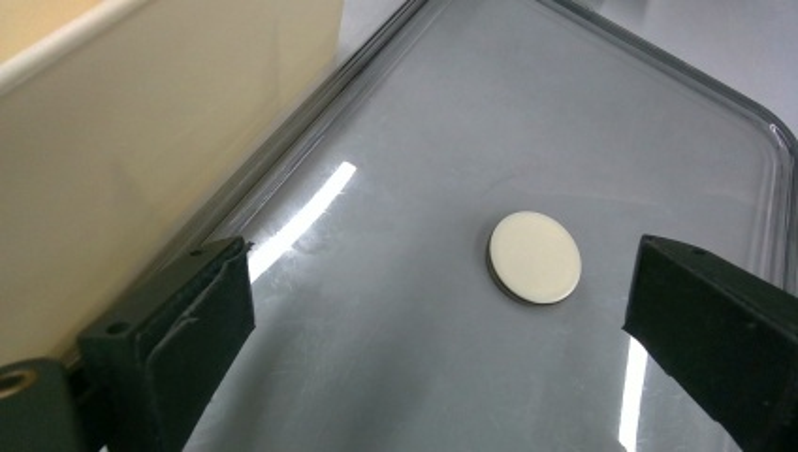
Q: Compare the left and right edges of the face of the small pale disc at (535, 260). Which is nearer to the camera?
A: left
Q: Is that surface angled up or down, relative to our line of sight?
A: up
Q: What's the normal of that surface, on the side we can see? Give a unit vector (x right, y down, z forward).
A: (0.19, -0.41, -0.89)
